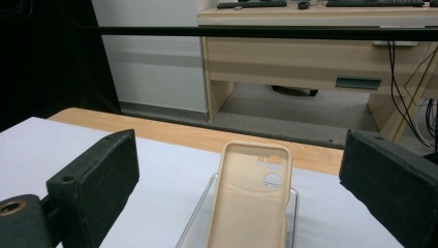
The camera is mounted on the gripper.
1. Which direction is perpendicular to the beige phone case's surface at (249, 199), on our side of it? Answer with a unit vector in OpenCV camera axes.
x=-0.19, y=-0.42, z=-0.89
